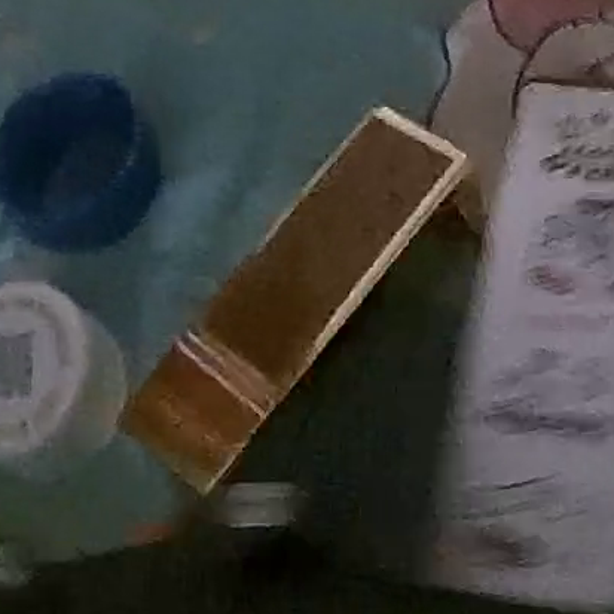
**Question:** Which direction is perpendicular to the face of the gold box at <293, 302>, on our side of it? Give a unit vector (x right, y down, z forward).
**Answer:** (-0.24, -0.35, -0.90)

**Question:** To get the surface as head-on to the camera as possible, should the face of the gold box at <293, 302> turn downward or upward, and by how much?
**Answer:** turn it downward by 22°

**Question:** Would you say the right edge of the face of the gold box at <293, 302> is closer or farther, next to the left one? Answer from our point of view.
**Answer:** closer

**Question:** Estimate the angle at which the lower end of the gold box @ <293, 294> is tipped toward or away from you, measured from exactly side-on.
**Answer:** toward me by 8°

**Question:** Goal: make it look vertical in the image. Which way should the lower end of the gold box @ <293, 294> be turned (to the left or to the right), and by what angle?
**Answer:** turn it to the right by 39°

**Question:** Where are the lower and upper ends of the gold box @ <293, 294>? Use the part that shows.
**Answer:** <159, 462> and <431, 127>

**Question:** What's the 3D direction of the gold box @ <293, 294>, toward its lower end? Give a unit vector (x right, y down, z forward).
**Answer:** (-0.63, 0.77, -0.14)

